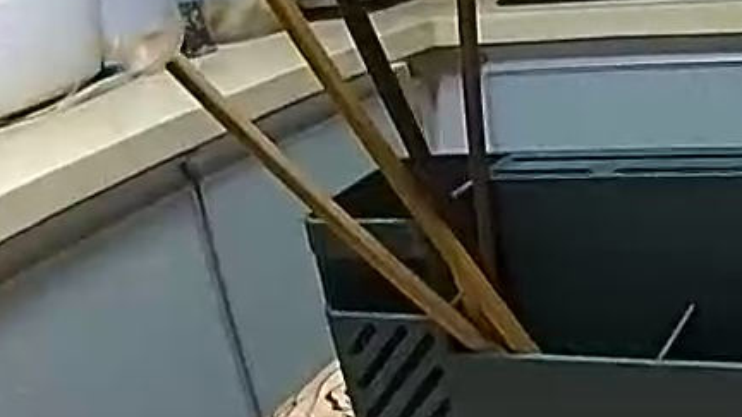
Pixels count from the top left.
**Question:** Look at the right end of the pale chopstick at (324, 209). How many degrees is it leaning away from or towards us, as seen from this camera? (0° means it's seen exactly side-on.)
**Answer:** away by 7 degrees

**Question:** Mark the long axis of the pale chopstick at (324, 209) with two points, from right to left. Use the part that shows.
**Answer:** (486, 354) and (170, 59)

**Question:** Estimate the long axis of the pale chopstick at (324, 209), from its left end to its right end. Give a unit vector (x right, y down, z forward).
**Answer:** x=0.73, y=0.66, z=0.15

